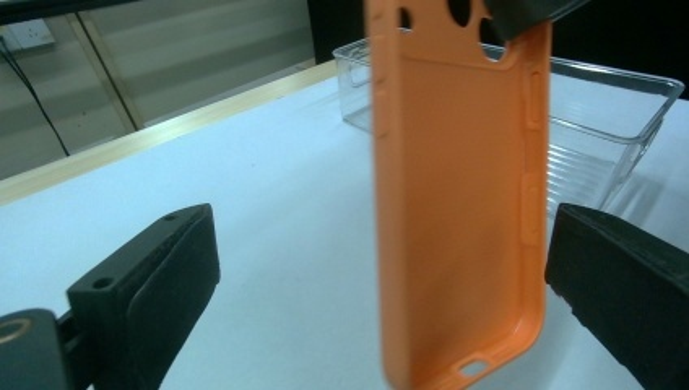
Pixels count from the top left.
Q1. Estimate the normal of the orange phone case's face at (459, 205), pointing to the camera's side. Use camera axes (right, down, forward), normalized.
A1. (0.46, 0.04, -0.89)

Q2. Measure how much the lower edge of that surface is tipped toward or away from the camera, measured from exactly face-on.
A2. 5° away

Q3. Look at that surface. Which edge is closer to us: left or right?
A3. left

